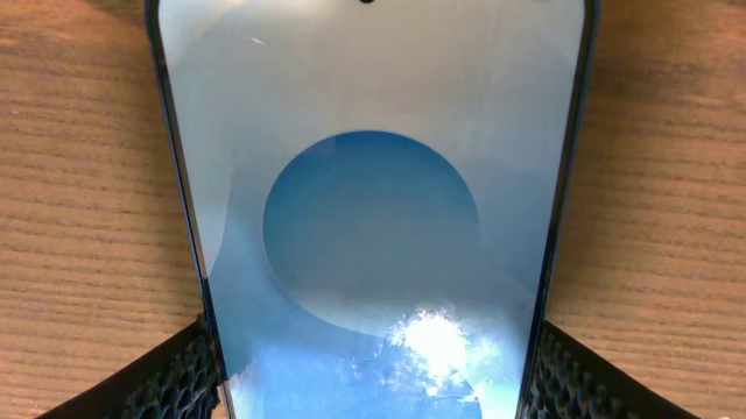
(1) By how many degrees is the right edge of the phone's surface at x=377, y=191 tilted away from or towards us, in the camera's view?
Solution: Towards by 1°.
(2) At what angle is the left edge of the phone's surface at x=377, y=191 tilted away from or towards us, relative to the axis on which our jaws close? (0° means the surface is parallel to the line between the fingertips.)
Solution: Away by 1°.
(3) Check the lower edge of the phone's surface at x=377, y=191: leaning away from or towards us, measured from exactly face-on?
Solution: Away.
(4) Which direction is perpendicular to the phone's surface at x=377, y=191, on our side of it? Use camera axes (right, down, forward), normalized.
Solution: x=-0.03, y=0.36, z=-0.93
